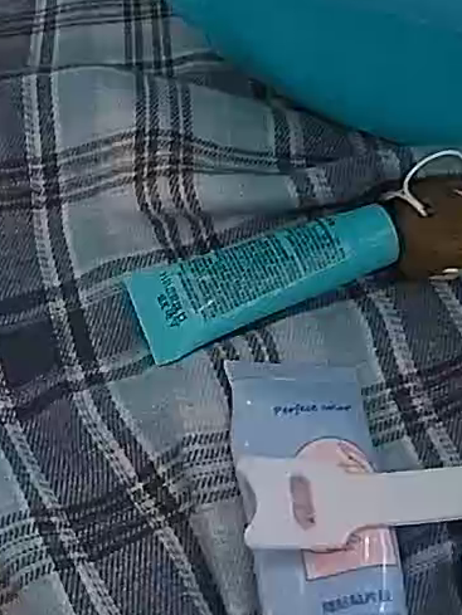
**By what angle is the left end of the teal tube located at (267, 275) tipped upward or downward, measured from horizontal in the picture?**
Downward by 23°

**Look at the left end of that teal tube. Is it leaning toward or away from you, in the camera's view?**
Toward me

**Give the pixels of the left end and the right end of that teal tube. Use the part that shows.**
(141, 327) and (393, 223)

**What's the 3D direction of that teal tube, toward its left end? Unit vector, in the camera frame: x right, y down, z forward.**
[-0.92, 0.39, -0.09]

